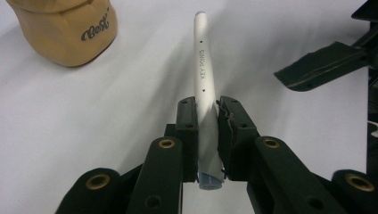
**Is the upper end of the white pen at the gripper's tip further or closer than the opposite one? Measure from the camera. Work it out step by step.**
Ends: upper (199, 11); lower (211, 189)
Axis, lower to upper (right, down, forward): x=-0.01, y=-0.86, z=0.52
Result: further

